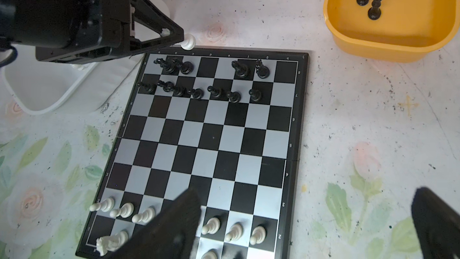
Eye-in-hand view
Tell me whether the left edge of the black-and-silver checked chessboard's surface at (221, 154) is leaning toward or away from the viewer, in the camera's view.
Away from the viewer.

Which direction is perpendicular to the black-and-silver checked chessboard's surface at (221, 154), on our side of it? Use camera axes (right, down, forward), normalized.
x=-0.45, y=-0.12, z=-0.88

